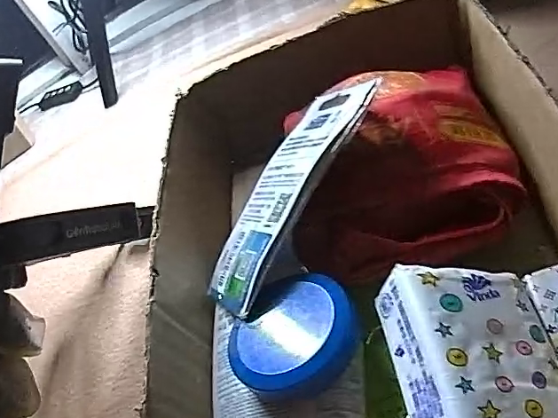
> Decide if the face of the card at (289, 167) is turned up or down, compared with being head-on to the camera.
up
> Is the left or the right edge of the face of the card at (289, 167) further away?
left
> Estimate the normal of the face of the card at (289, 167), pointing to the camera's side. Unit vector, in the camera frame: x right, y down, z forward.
x=-0.75, y=-0.56, z=-0.35
